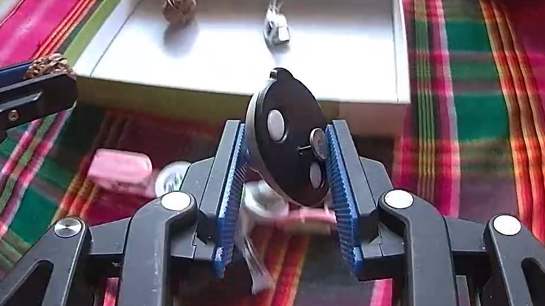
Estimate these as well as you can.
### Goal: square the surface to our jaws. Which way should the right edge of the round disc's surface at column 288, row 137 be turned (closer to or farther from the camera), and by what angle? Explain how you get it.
Normal (right, down, forward): [0.68, -0.11, -0.72]
Line between the fingertips: [1.00, 0.01, -0.02]
Result: turn it closer to the camera by 44°

